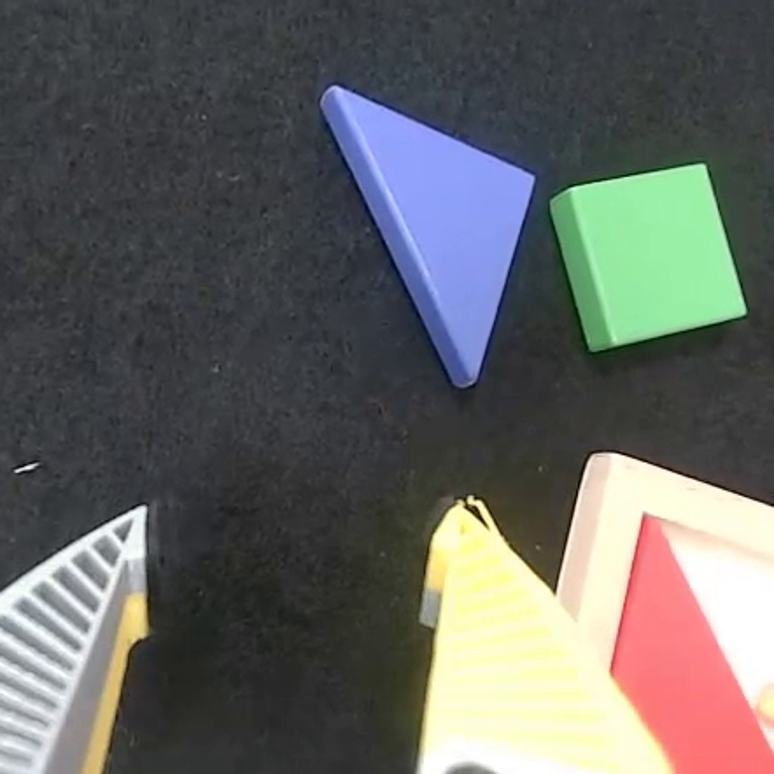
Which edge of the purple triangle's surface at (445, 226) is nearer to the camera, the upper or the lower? lower
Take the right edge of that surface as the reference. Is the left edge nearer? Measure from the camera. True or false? true
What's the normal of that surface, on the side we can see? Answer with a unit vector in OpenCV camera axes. [0.42, -0.16, -0.89]
